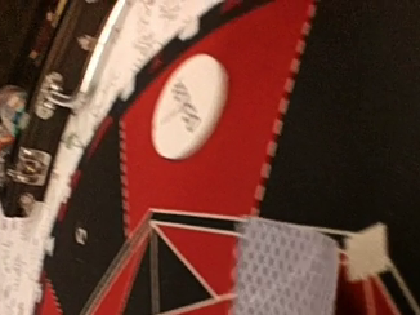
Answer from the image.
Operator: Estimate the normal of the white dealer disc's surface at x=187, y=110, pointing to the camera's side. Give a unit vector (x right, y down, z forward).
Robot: [-0.78, -0.26, -0.58]
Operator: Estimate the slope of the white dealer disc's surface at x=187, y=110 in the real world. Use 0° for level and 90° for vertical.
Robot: 2 degrees.
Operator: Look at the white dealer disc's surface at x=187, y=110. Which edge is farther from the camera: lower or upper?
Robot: Upper.
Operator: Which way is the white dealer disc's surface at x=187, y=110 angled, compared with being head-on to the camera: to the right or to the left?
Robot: Left.
